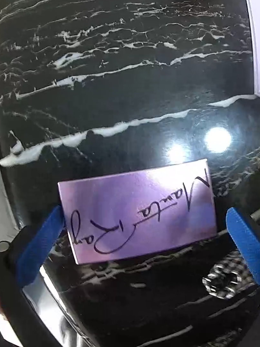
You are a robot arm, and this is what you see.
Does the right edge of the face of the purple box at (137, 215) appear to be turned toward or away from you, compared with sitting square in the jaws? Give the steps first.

Normal (right, down, forward): [0.10, 0.00, -1.00]
Line between the fingertips: [1.00, 0.01, -0.06]
Result: away

